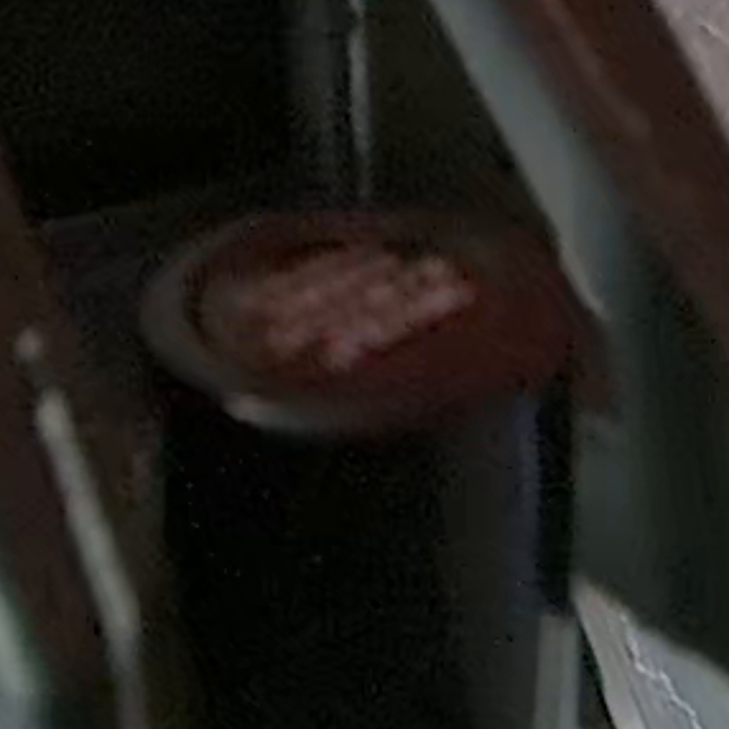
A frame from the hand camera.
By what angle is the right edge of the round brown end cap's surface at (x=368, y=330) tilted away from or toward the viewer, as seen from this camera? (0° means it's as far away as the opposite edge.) Toward the viewer by 2°
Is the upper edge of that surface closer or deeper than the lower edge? Deeper
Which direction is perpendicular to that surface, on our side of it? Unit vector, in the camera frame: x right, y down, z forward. [-0.03, -0.77, -0.63]
